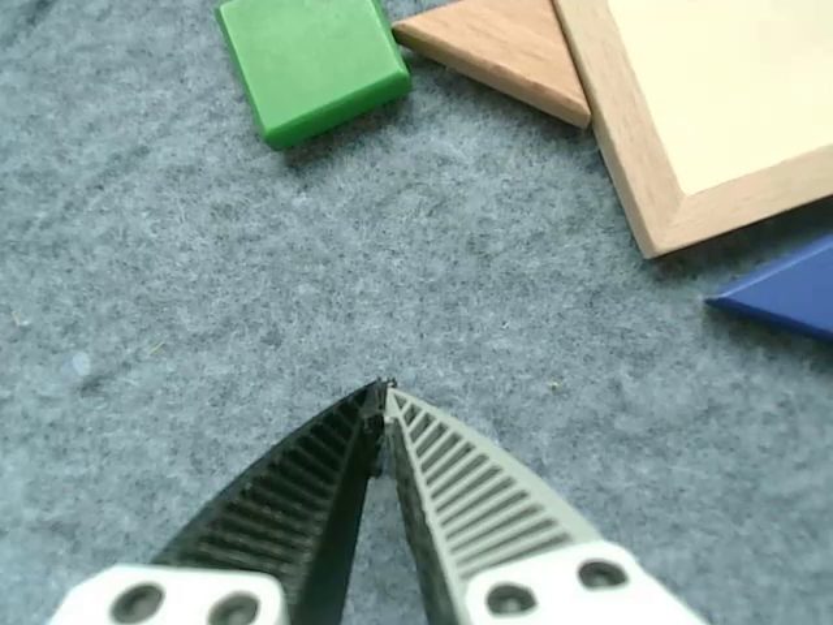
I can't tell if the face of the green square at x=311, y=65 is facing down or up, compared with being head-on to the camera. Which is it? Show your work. Normal (right, down, forward): [-0.10, -0.07, -0.99]
Result: Up
